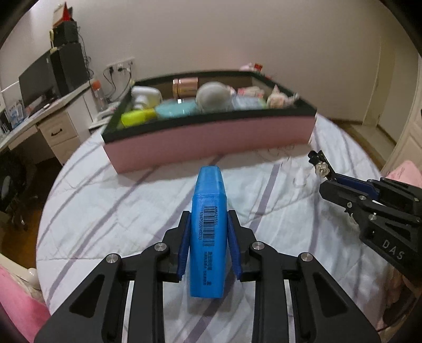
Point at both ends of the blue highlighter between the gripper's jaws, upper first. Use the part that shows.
<210, 165> and <206, 299>
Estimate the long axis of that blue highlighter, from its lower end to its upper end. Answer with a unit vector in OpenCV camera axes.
[0.02, -0.84, 0.54]
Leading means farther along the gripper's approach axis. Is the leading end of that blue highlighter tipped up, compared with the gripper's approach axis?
yes
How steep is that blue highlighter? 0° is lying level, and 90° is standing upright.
12°
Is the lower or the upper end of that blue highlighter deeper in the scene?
the upper end
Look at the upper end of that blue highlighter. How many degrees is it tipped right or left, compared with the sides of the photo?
2° right
